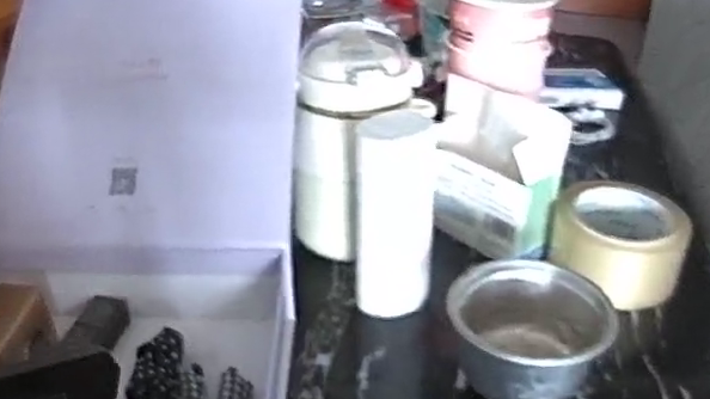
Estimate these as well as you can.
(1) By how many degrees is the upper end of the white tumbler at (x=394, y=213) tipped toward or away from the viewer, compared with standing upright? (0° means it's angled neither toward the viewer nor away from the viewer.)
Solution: 2 degrees away
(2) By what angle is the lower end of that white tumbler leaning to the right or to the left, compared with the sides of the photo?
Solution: 1 degree left
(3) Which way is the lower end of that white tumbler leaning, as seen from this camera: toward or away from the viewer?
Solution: away
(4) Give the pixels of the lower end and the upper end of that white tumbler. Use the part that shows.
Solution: (x=392, y=317) and (x=395, y=109)
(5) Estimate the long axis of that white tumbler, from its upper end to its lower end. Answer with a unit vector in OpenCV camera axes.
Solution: [0.01, 0.87, 0.49]
